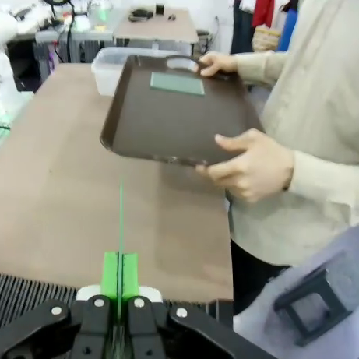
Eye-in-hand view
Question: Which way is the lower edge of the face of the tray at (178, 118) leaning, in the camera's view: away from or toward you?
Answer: toward

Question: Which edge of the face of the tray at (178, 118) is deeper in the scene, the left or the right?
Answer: right

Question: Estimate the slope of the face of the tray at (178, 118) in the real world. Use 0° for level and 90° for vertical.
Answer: 4 degrees

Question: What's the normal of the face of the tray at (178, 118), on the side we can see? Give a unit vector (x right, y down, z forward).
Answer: (0.22, -0.68, -0.70)

